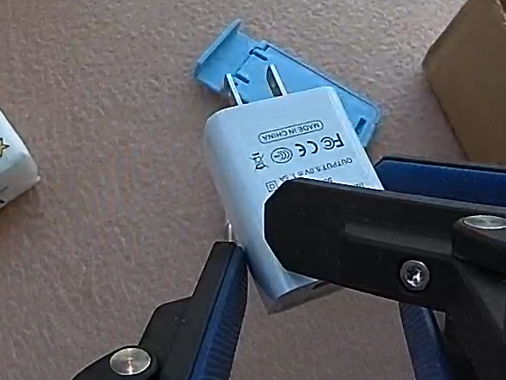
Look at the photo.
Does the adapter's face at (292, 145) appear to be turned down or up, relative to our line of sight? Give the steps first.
Normal (right, down, forward): [0.12, -0.31, -0.94]
Result: up

